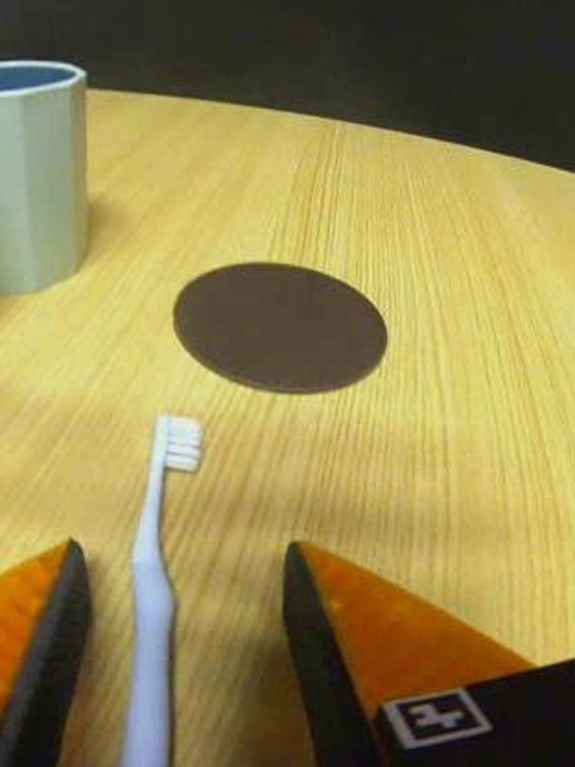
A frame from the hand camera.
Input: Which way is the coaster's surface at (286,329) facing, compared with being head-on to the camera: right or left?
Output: Right
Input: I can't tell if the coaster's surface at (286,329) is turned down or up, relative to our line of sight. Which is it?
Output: Up
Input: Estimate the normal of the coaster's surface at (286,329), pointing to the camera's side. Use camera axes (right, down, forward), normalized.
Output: (0.16, -0.69, -0.70)
